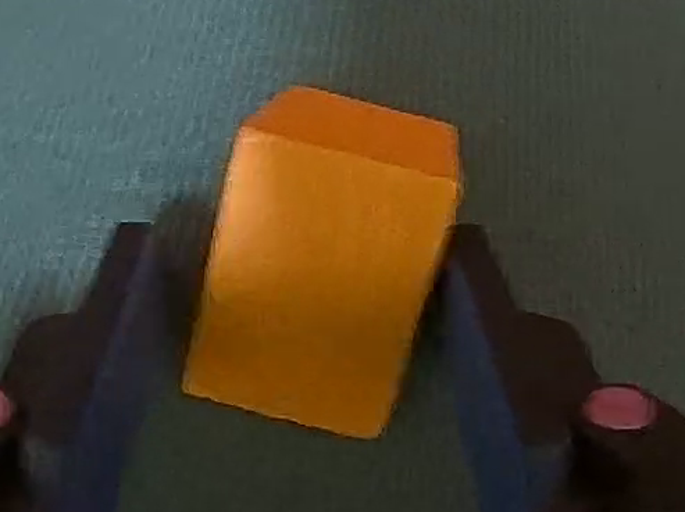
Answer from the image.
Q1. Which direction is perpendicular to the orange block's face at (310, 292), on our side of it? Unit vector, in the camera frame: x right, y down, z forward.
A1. (-0.09, 0.35, -0.93)

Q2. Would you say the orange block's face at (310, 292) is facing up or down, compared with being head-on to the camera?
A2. down

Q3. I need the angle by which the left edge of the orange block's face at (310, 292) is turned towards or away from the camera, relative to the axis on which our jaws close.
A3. 8° away

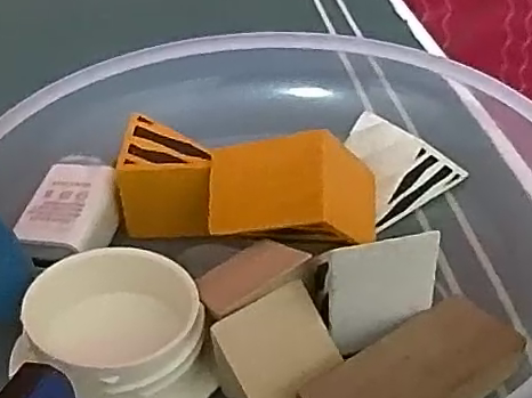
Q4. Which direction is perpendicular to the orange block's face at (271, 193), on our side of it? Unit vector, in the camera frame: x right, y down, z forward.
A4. (-0.47, -0.26, -0.85)

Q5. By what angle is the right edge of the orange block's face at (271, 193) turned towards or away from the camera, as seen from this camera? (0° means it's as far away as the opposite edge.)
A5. 28° towards

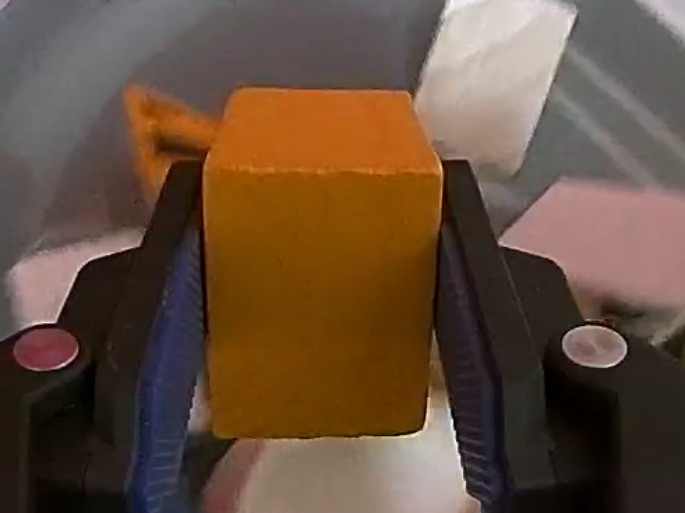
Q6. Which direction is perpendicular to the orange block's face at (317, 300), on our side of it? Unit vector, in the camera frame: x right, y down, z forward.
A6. (0.02, 0.46, -0.89)

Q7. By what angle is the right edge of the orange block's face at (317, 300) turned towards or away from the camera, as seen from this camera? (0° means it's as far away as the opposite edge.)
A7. 0°

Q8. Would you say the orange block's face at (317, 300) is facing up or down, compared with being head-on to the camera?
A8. down

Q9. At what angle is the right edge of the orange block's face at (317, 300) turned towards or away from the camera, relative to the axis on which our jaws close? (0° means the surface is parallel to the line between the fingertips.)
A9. 0°

